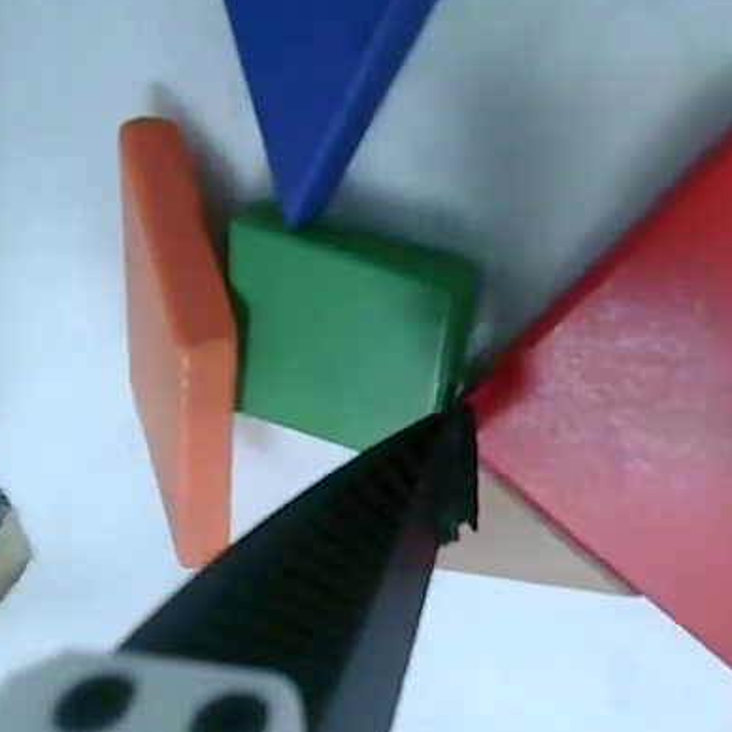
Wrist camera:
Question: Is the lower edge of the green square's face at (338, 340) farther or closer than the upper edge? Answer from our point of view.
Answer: Farther

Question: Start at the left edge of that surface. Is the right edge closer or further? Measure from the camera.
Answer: Closer

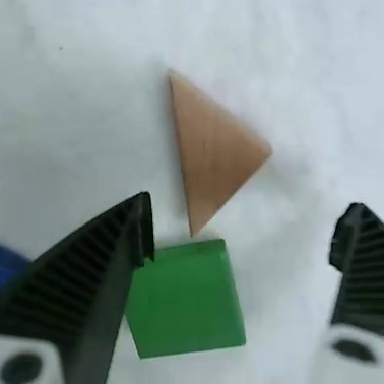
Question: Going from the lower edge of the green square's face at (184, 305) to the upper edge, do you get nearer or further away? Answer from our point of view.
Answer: Nearer

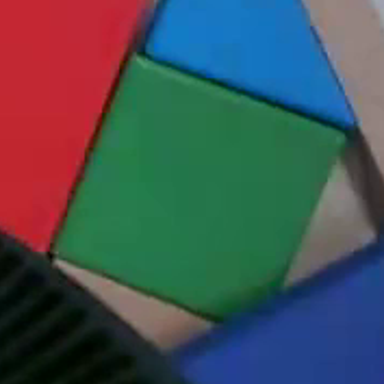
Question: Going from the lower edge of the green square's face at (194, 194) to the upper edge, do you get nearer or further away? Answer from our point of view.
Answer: Nearer

